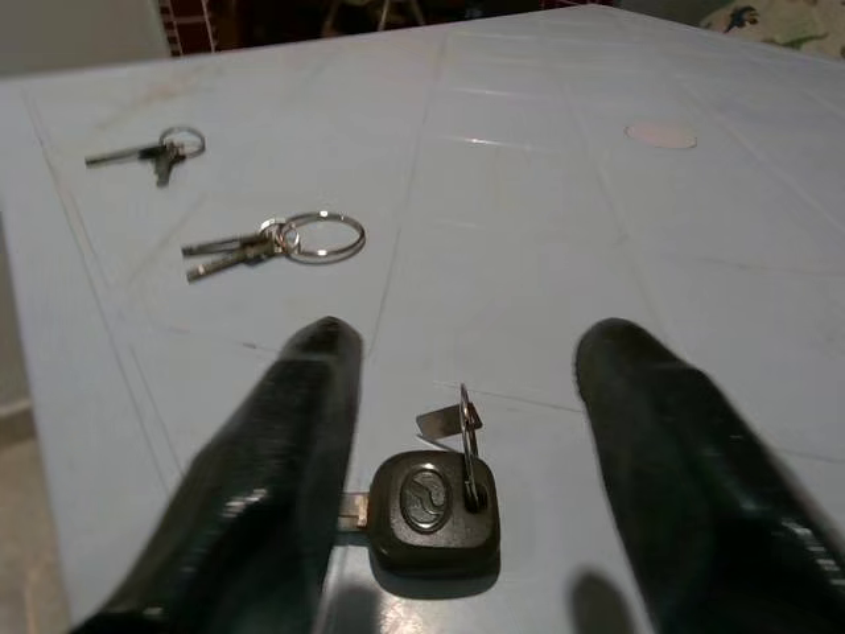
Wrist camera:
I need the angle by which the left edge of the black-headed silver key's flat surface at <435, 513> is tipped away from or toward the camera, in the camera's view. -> away by 1 degree
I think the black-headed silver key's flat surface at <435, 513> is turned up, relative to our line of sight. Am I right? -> yep
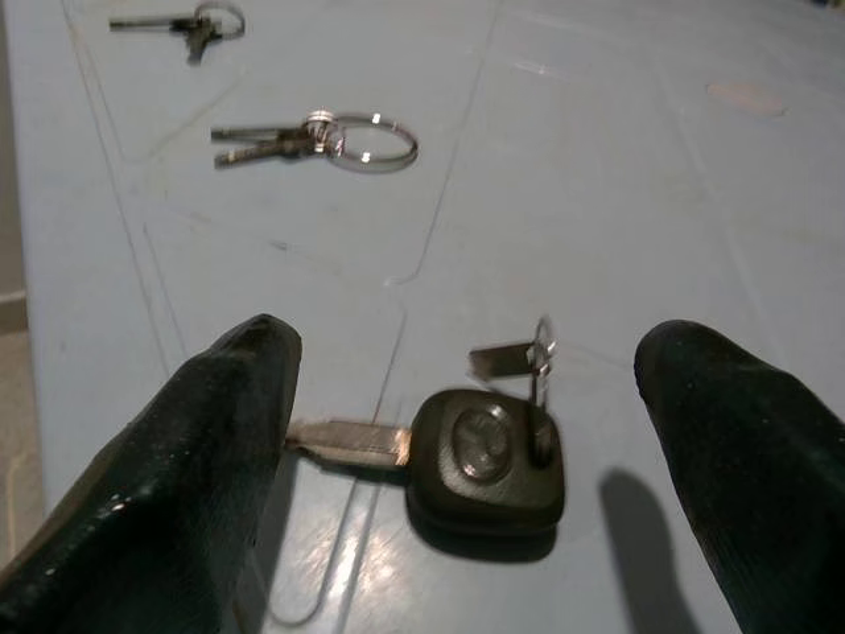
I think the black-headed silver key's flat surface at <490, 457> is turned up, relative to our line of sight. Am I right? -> yep
